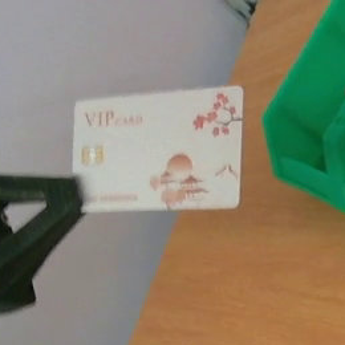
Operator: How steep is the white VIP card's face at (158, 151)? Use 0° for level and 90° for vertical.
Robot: 38°
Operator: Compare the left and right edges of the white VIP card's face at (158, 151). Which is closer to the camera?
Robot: right
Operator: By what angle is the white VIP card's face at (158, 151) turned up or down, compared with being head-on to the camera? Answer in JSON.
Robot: {"direction": "up", "degrees": 19}
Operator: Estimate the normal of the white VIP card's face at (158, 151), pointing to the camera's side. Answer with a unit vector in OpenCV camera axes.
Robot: [-0.41, -0.26, -0.88]
